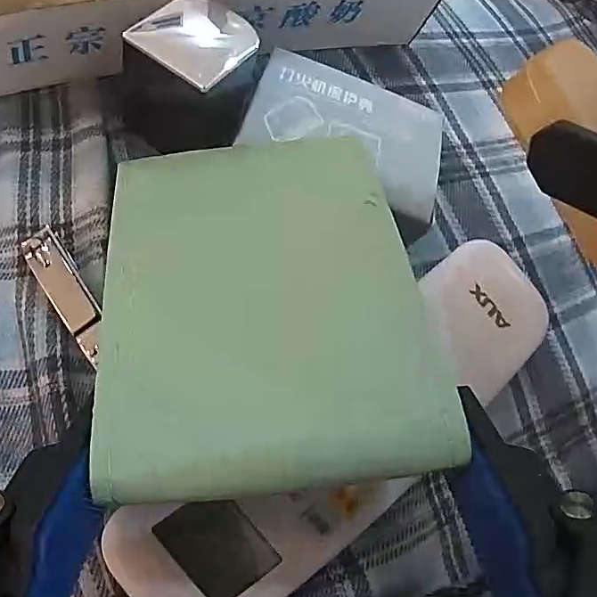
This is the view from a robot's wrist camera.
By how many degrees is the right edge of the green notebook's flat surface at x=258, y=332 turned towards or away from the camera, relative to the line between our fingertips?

2 degrees towards the camera

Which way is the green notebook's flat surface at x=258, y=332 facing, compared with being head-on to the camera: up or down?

Up

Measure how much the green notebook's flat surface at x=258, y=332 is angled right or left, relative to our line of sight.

4 degrees left

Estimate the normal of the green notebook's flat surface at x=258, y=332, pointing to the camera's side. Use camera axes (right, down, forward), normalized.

[0.00, -0.58, -0.81]

